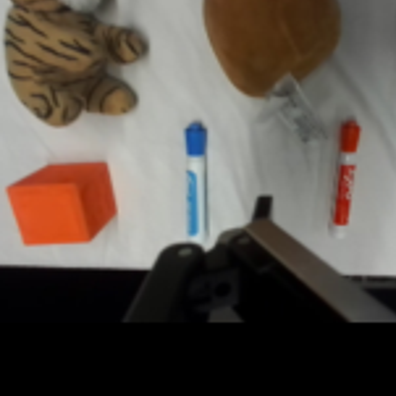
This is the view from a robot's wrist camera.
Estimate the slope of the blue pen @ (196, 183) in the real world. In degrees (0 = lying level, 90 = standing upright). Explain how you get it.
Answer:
Ends: lower (196, 243); upper (196, 124)
Axis, upper to lower (right, down, forward): [0.01, 0.90, 0.43]
Up: [-0.20, 0.43, -0.88]
Result: 1°
